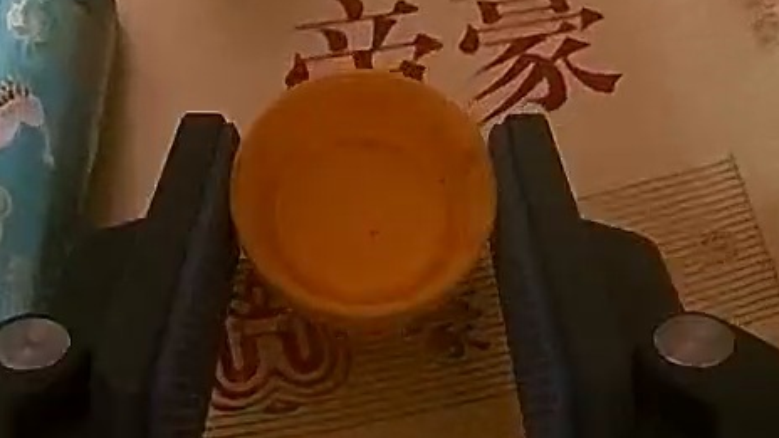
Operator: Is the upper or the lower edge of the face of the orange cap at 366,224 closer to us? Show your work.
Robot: Normal (right, down, forward): [0.10, -0.22, -0.97]
Result: lower
